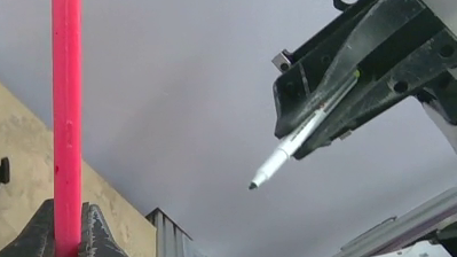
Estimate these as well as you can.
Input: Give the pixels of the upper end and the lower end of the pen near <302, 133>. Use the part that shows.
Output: <360, 73> and <248, 188>
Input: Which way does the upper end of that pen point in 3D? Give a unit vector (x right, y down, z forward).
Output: (0.58, -0.54, 0.61)
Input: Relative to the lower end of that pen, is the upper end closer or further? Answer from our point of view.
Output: further
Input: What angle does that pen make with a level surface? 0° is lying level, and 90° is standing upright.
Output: 43°
